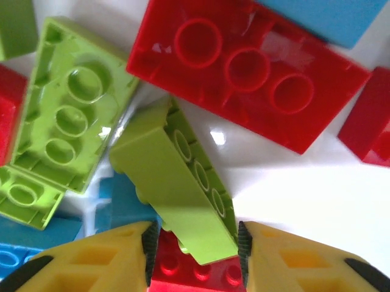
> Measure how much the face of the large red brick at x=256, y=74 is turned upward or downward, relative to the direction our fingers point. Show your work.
Normal (right, down, forward): [-0.05, 0.54, -0.84]
Fingers: [0.01, -0.45, 0.89]
Result: 6° downward
